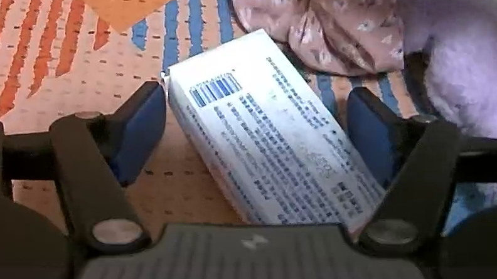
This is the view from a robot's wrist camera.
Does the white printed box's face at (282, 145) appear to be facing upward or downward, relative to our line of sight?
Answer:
upward
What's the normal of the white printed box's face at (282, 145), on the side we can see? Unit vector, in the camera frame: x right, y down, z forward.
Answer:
(-0.01, -0.39, -0.92)
